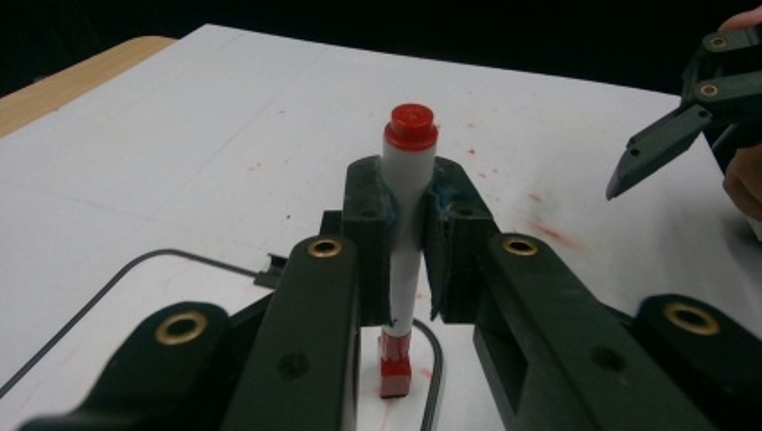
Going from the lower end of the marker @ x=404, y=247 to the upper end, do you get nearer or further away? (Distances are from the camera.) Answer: nearer
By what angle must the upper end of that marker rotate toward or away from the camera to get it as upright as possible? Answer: turn it toward the camera by 14 degrees
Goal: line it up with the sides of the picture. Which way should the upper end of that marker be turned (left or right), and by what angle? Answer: turn it left by 4 degrees
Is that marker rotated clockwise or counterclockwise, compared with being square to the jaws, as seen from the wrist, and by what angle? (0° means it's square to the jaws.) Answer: clockwise by 1 degree
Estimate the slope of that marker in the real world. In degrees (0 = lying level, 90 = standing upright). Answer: 76 degrees
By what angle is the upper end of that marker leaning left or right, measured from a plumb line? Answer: left by 3 degrees
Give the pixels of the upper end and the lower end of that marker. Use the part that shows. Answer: x=413, y=104 and x=394, y=398
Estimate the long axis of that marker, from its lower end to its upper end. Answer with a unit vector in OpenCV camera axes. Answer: (0.02, -0.87, -0.50)
